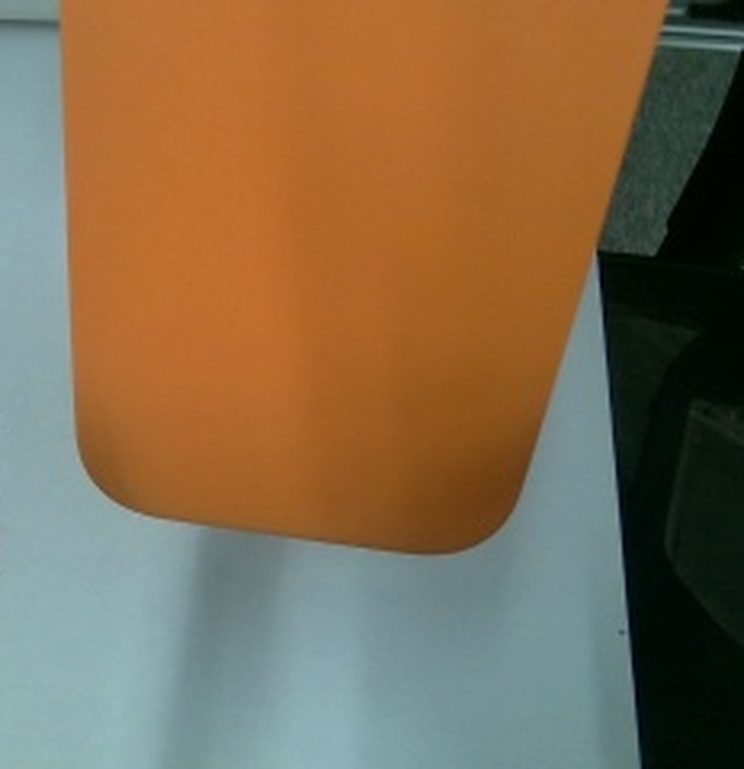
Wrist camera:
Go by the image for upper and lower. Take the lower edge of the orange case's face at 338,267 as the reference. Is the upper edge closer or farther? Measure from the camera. closer
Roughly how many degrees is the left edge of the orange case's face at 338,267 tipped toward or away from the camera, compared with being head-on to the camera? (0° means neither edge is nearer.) 0°
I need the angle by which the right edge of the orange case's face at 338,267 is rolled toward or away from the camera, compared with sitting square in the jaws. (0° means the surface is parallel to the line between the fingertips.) 6° toward
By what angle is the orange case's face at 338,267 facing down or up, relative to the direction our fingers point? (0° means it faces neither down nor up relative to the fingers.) 8° down
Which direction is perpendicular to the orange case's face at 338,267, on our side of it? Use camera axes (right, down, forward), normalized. (0.04, 0.42, -0.91)
